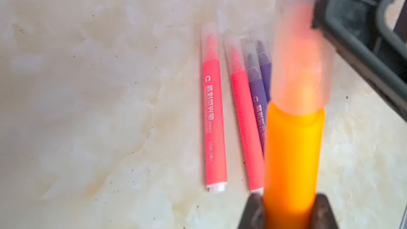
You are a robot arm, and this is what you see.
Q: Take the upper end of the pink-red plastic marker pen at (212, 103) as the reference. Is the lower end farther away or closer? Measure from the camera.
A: Closer.
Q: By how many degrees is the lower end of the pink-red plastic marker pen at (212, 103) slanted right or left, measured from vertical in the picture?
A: Right by 2 degrees.
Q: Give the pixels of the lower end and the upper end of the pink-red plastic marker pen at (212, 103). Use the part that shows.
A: (216, 192) and (209, 22)
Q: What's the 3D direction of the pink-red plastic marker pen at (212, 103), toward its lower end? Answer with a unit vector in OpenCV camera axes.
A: [0.06, 0.96, -0.26]
